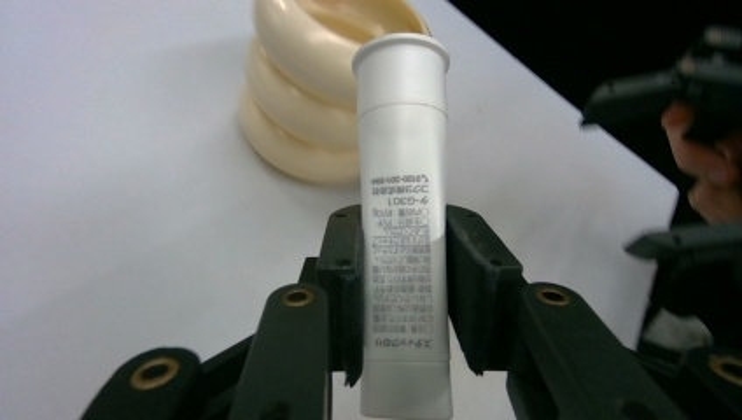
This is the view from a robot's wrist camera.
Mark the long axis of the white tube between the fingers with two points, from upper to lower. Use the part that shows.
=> (399, 33) and (411, 417)
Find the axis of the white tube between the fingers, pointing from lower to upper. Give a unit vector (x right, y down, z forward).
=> [-0.01, -0.98, 0.19]
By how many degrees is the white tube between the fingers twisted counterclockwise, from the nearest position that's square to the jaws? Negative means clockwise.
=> 1
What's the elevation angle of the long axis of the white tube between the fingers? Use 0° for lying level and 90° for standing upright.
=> 23 degrees
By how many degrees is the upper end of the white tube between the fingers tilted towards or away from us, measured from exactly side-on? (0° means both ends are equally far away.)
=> away by 11 degrees
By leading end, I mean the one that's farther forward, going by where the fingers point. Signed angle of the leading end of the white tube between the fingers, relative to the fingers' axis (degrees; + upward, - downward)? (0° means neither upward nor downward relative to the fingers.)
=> 61
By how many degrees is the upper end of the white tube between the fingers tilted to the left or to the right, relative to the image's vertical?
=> left by 2 degrees
